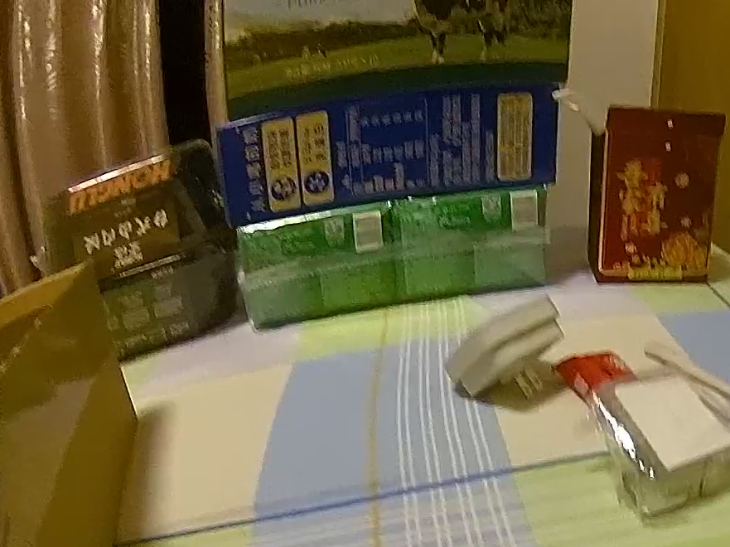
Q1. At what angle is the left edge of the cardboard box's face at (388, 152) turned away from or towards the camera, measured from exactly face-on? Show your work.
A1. Normal (right, down, forward): x=-0.03, y=0.31, z=-0.95
Result: 1 degree away

